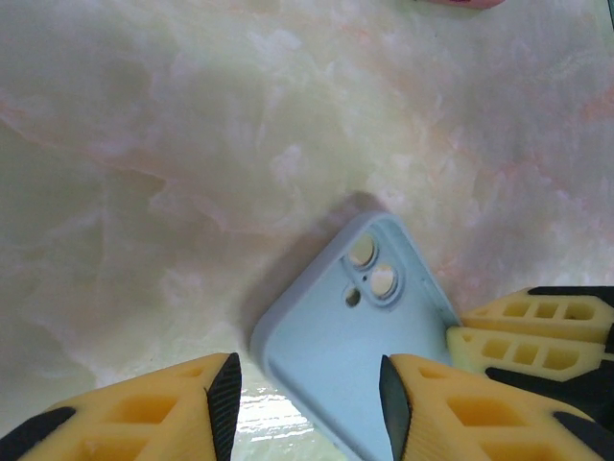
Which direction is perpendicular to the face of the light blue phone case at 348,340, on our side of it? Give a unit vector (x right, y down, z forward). (0.53, 0.05, -0.85)
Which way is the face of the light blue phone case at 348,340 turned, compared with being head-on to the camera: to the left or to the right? right
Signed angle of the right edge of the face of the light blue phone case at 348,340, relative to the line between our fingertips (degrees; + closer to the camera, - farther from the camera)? -33
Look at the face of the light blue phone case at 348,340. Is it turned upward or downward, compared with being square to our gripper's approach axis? up
